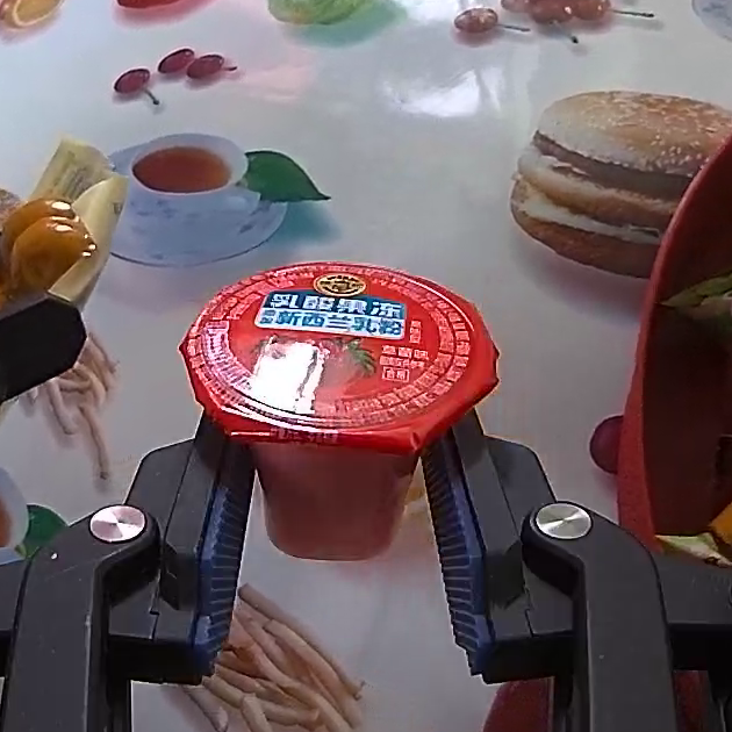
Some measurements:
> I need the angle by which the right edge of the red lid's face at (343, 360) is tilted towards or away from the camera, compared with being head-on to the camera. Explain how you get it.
Normal (right, down, forward): [0.02, -0.74, -0.67]
Result: 0 deg
